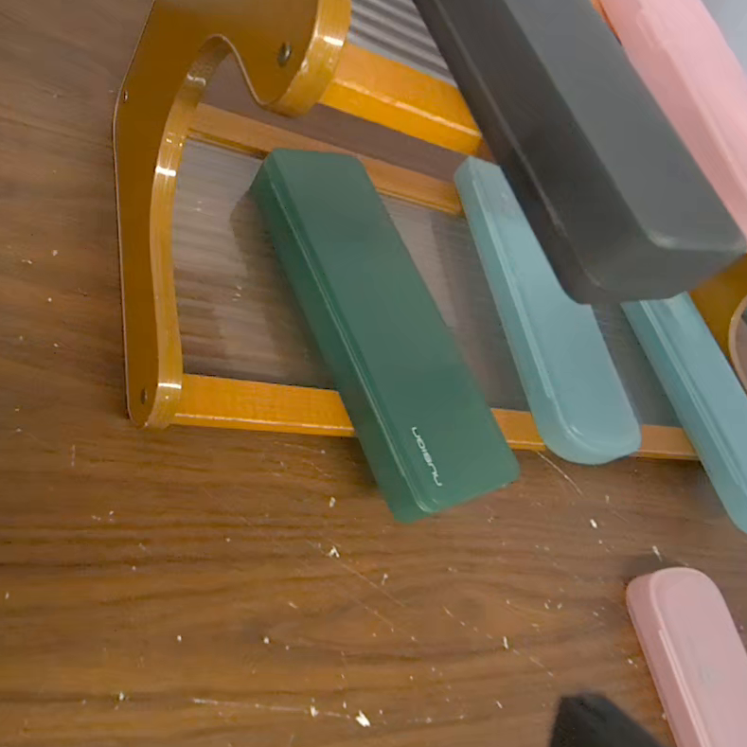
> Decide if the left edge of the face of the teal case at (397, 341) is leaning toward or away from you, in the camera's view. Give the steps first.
Normal (right, down, forward): x=0.57, y=-0.45, z=-0.68
Result: toward
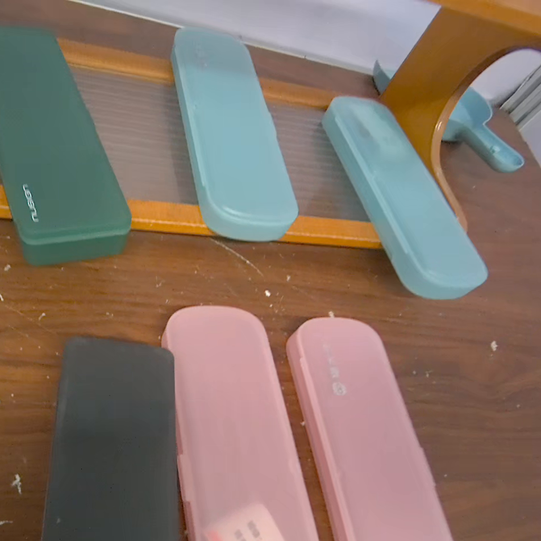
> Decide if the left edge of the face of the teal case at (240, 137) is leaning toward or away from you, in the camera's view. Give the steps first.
Normal (right, down, forward): x=0.46, y=-0.57, z=-0.68
Result: toward
